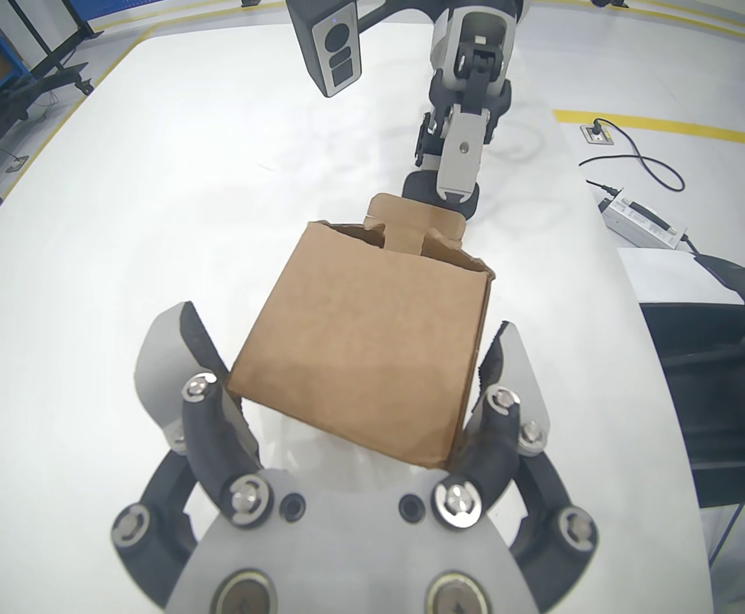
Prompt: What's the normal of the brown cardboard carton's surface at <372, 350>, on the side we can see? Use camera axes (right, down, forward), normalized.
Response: [0.02, -0.48, -0.88]

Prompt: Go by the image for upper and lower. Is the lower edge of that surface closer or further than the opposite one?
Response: closer

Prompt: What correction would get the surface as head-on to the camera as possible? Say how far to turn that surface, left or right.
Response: turn it 1 deg left

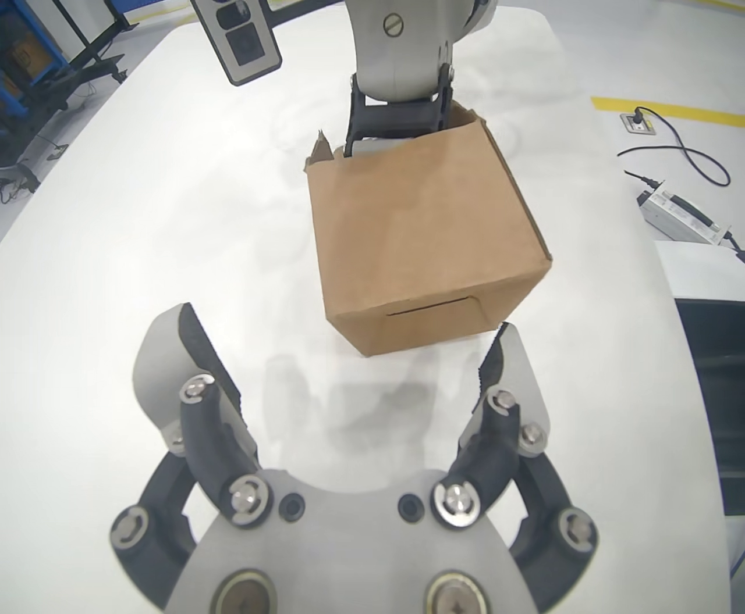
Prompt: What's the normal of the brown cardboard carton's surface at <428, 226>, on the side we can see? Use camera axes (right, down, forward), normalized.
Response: [-0.12, -0.35, -0.93]

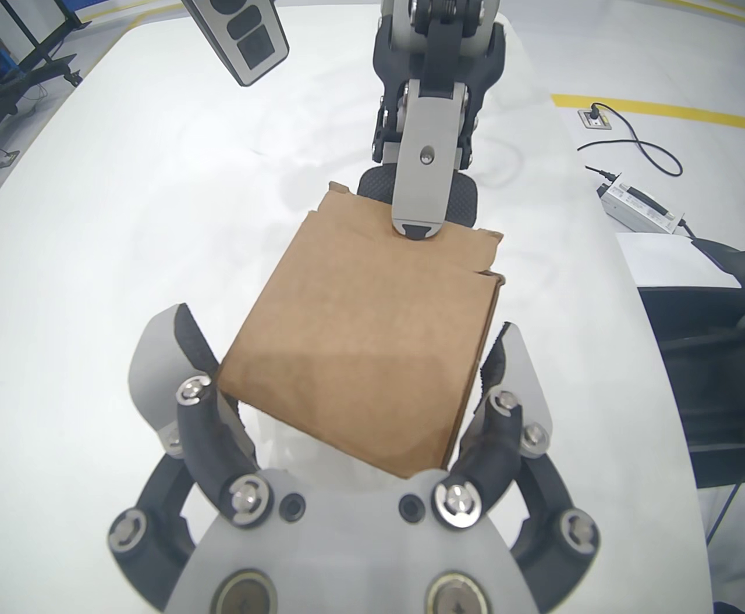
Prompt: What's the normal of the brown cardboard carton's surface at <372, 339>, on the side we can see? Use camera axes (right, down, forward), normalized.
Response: [0.03, -0.38, -0.92]

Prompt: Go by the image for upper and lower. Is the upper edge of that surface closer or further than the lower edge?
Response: further

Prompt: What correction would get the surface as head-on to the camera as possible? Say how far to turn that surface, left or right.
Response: turn it 2 deg left

